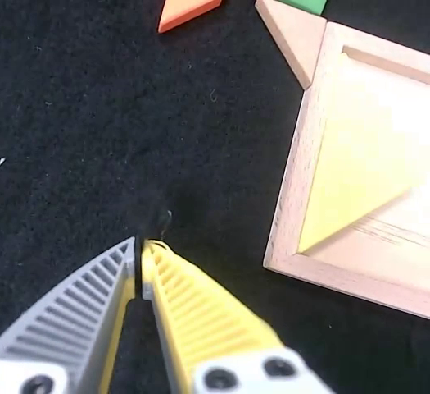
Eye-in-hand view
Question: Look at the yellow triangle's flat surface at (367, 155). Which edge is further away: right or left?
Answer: the right edge

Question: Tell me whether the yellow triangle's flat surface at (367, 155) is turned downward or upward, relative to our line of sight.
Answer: upward

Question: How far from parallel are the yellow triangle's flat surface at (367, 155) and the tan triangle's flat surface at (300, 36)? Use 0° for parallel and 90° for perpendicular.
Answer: 4°

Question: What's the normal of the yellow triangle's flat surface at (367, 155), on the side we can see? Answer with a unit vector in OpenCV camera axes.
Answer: [0.26, -0.15, -0.95]

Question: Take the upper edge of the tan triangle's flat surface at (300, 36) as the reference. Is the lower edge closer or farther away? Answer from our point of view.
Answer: closer

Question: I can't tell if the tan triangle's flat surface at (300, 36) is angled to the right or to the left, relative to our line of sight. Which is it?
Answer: to the right

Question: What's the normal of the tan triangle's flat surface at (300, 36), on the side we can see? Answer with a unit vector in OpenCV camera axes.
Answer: [0.20, -0.12, -0.97]

